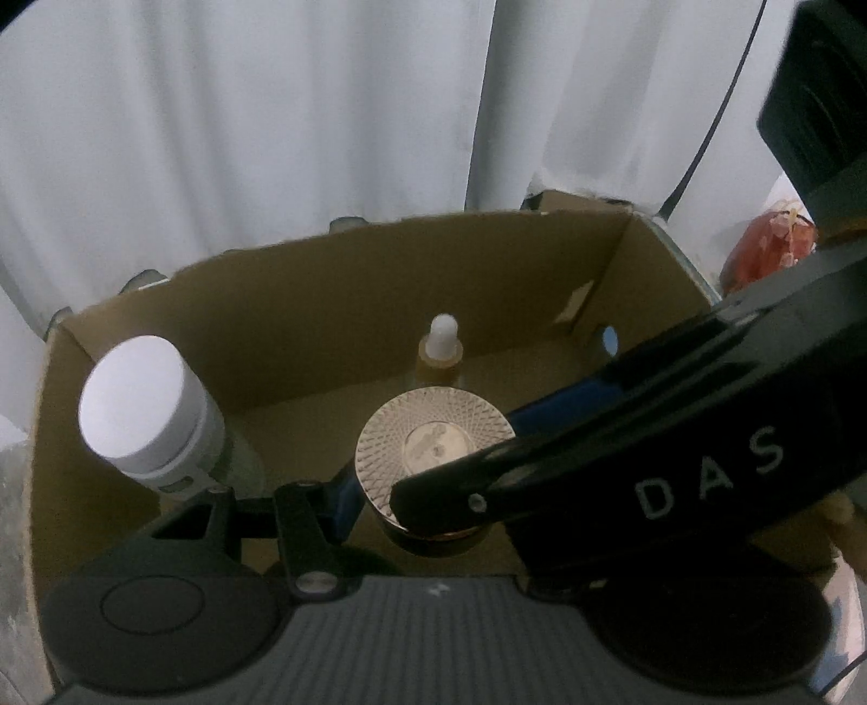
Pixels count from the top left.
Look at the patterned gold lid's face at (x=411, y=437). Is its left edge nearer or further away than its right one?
further away
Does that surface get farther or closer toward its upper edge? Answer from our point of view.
farther
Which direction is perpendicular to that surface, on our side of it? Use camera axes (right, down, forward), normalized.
[-0.09, -0.65, -0.75]
